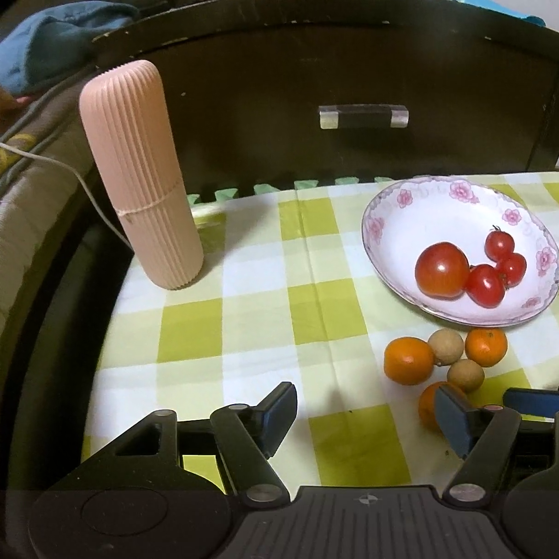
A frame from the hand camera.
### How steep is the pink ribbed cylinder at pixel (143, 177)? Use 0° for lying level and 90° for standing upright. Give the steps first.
Ends: upper (120, 66); lower (182, 287)
Axis, lower to upper (right, down, forward): (-0.08, -0.67, -0.74)
Up: (-0.11, -0.65, -0.75)
Result: 87 deg

